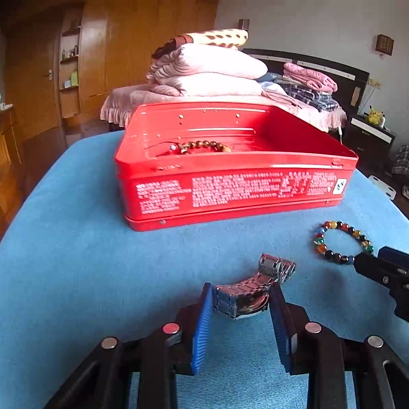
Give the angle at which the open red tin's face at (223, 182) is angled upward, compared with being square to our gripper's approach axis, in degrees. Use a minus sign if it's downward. -32
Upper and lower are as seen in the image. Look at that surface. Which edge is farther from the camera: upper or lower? the lower edge
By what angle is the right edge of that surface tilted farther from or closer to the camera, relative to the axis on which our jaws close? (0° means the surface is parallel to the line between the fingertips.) farther from the camera by 19 deg
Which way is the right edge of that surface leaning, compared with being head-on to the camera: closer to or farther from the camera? farther from the camera
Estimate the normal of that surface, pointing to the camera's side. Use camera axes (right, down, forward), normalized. [0.21, 0.60, -0.77]
